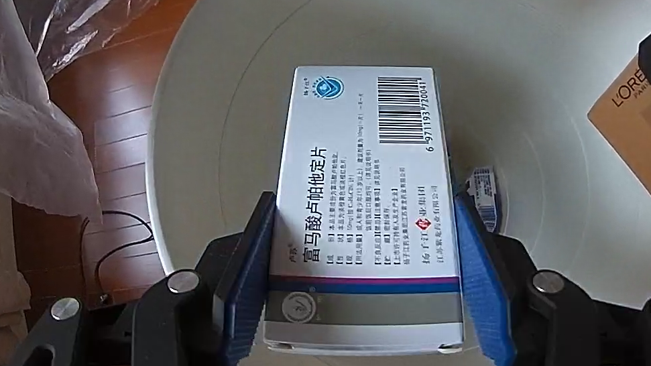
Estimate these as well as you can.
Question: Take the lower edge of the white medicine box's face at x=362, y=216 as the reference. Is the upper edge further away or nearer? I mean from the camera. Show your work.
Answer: Normal (right, down, forward): x=-0.08, y=-0.47, z=-0.88
Result: further away

